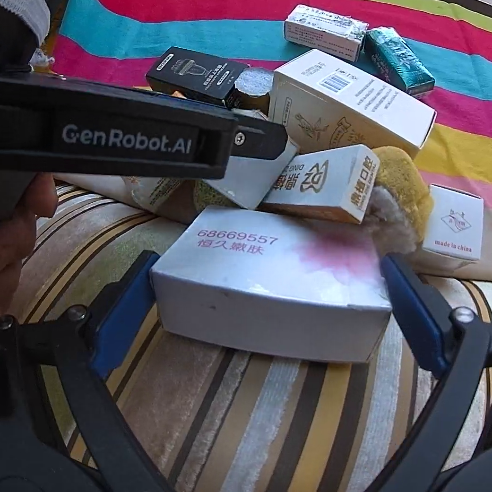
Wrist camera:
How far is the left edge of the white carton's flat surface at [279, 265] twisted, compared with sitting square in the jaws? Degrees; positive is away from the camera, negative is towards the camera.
-3
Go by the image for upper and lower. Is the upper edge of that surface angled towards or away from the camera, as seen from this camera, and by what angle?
away by 53 degrees
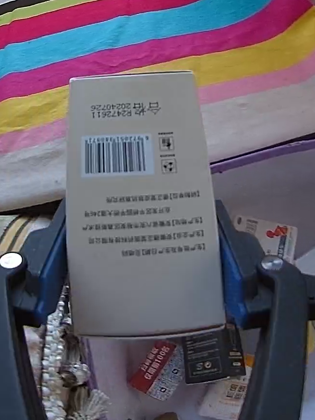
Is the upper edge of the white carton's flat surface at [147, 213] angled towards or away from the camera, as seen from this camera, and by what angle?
away by 6 degrees
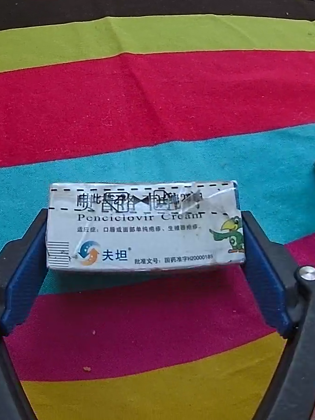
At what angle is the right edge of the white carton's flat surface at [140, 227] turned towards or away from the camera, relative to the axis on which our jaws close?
away by 3 degrees
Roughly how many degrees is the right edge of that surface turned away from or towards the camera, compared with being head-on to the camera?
away by 3 degrees
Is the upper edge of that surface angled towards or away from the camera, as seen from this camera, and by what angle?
away by 9 degrees
